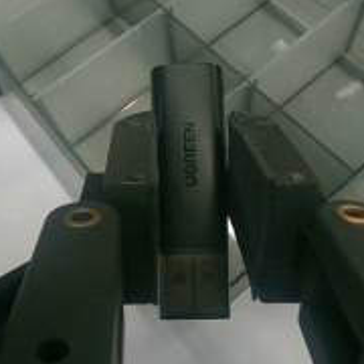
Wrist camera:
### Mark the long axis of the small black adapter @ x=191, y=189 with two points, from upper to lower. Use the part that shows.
x=187, y=64 and x=196, y=318

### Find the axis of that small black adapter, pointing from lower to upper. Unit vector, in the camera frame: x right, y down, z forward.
[-0.03, -0.96, 0.28]

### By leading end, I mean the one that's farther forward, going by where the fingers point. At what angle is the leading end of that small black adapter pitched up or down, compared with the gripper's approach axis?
53° up.

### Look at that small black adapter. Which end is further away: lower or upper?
Upper.

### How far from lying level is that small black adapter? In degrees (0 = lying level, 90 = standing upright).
5°.

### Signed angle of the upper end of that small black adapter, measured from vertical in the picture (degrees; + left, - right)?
2

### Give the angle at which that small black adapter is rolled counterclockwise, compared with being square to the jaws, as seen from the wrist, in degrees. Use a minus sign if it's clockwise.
1

